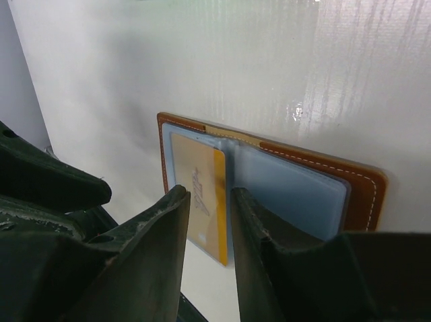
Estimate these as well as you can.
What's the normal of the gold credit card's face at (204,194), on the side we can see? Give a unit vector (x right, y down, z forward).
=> (-0.73, 0.31, -0.62)
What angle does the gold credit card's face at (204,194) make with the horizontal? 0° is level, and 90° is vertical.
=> 2 deg
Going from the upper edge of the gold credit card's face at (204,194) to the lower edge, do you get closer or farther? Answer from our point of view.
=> Farther
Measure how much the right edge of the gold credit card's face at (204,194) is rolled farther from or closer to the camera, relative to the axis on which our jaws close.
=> Closer by 47 deg
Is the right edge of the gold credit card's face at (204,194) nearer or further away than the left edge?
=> Nearer
